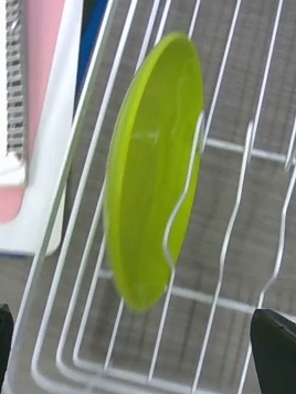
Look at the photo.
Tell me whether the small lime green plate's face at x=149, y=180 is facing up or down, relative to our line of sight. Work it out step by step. Normal (right, down, forward): x=0.94, y=0.13, z=-0.33
Result: down
